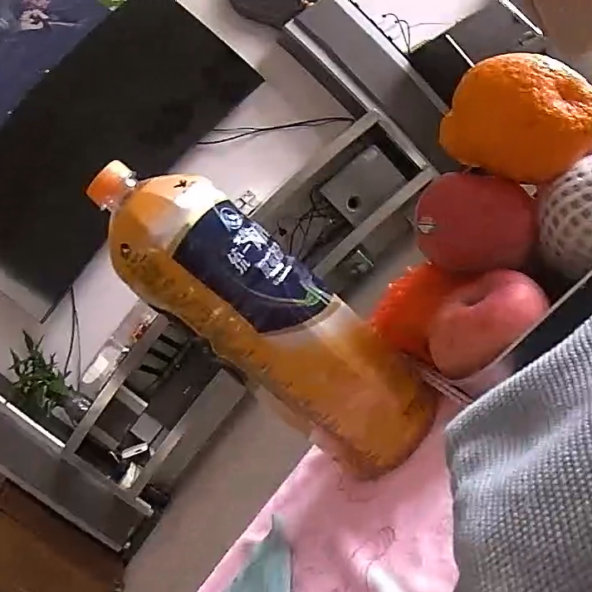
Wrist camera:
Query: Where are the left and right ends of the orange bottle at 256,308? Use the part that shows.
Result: 100,171 and 413,451
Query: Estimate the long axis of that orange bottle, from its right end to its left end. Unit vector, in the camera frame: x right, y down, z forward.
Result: [-0.71, -0.68, -0.14]
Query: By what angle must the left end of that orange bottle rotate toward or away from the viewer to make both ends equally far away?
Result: turn it away from the viewer by 7 degrees
